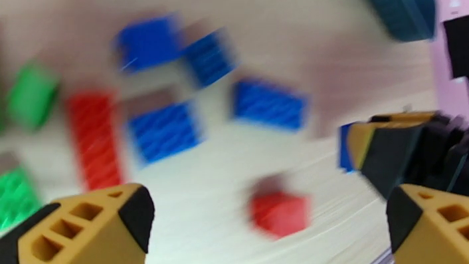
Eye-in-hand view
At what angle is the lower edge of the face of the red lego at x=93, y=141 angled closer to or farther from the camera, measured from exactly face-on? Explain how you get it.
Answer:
Normal (right, down, forward): x=0.47, y=0.02, z=-0.88
Result: 5° farther from the camera
